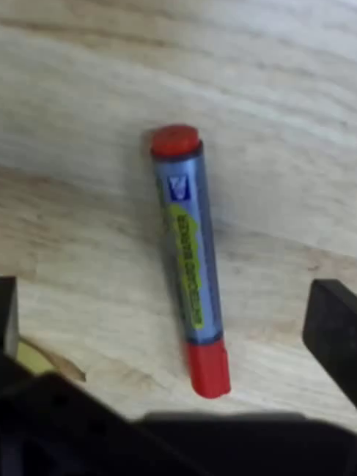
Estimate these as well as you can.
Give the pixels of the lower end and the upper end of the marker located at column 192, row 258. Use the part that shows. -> column 213, row 398 and column 173, row 125
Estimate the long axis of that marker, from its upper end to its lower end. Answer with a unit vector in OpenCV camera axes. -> (0.13, 0.85, 0.52)
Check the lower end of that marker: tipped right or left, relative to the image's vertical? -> Right
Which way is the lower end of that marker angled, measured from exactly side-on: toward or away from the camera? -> Away
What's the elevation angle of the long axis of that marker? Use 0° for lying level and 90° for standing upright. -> 0 deg
